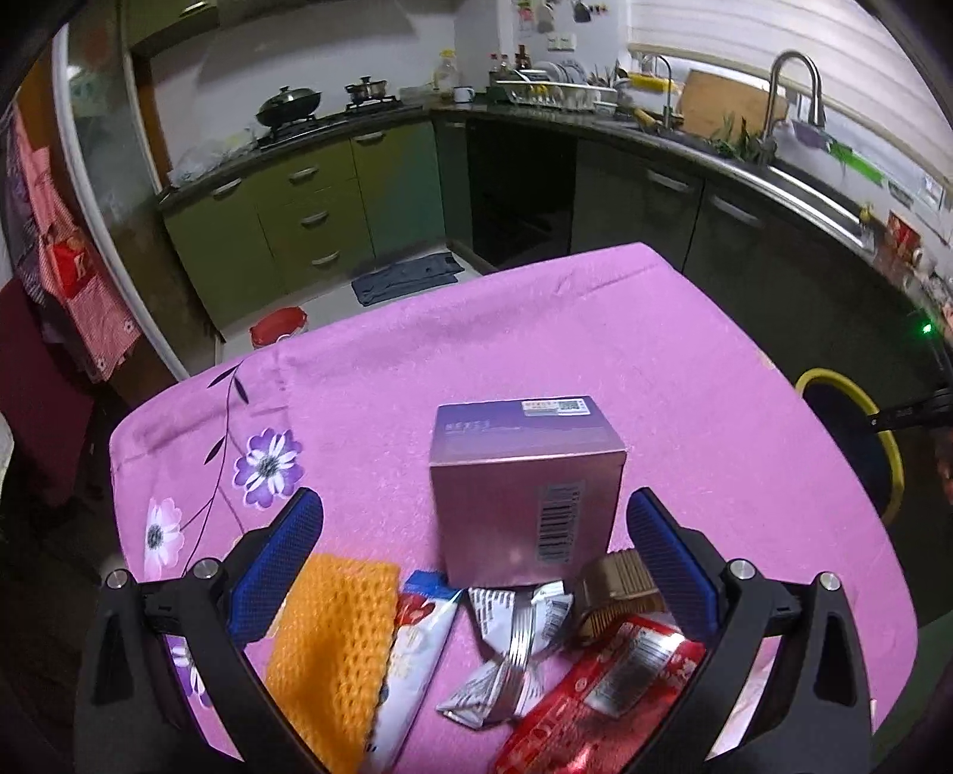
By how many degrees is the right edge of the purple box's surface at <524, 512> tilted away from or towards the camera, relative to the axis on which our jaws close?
Towards by 1 degree
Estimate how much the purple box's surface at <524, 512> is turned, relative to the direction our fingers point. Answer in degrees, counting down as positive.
6
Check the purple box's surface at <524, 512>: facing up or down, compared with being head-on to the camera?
Down
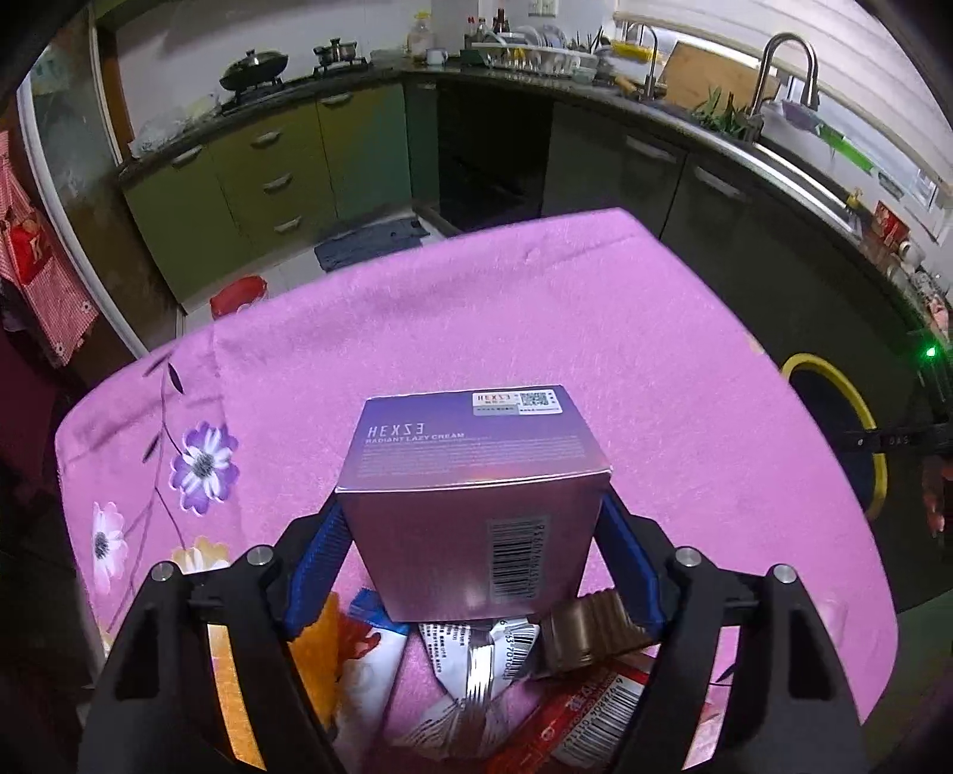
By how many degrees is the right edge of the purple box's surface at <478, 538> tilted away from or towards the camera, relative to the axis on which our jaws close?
Away by 2 degrees
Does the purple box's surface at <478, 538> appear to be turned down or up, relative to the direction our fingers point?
Down
